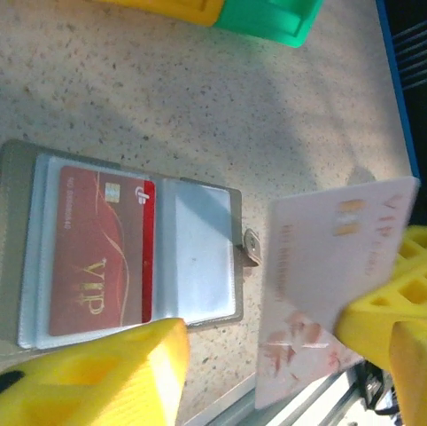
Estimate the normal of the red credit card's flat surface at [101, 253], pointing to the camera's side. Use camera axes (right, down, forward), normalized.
(0.63, -0.13, -0.76)

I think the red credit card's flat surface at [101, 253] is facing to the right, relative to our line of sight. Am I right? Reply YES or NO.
YES

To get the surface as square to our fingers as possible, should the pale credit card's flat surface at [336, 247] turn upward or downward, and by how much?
Turn it 5° upward

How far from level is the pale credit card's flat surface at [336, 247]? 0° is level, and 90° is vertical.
40°

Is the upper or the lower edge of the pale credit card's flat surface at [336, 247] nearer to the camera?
The upper edge

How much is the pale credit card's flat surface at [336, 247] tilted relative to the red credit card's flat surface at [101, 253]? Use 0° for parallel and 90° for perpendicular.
39°

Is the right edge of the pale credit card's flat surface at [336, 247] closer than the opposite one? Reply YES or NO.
NO

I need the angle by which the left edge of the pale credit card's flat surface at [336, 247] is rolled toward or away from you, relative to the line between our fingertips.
30° toward me

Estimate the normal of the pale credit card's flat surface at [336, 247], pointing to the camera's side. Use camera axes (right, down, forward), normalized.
(0.32, 0.46, -0.83)

